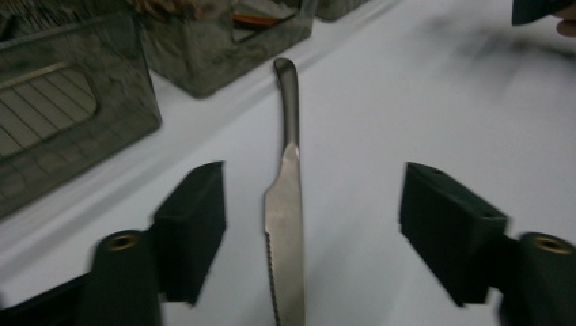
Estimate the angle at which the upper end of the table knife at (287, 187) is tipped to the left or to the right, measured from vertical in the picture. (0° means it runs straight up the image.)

To the right by 2 degrees.

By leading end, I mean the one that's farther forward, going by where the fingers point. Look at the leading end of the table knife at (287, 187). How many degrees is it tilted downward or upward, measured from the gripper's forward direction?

Upward by 34 degrees.

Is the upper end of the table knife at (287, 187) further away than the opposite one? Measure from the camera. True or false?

True.

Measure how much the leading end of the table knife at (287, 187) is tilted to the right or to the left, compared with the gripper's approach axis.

To the right by 2 degrees.

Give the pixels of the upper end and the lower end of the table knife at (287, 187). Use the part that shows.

(292, 59) and (282, 325)

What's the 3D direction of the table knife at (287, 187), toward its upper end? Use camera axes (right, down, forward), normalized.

x=0.03, y=-0.78, z=0.63

